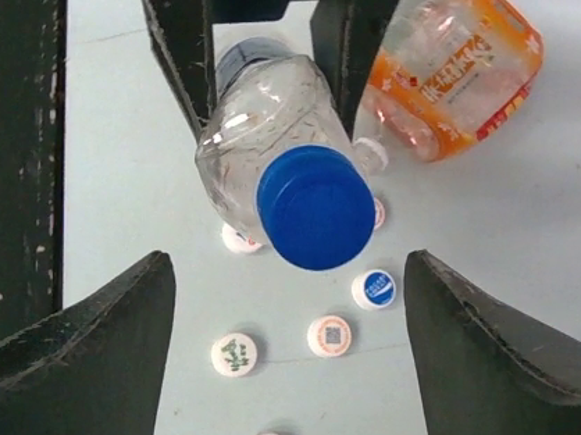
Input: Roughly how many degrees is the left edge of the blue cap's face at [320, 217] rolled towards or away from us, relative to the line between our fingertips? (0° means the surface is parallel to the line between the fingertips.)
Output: Towards by 9°
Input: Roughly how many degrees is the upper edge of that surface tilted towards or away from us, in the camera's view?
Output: Towards by 17°
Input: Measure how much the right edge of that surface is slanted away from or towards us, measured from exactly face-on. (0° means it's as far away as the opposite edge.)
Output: Away by 11°
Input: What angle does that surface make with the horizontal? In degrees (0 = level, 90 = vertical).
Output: 32°
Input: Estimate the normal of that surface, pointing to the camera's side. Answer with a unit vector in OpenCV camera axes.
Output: x=0.14, y=0.29, z=-0.95
